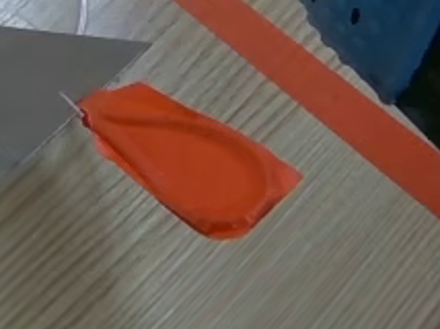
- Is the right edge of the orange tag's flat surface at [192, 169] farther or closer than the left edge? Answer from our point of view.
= closer
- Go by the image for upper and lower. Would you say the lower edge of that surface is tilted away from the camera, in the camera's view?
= no
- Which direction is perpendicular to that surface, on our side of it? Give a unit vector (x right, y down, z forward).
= (-0.34, -0.57, -0.75)
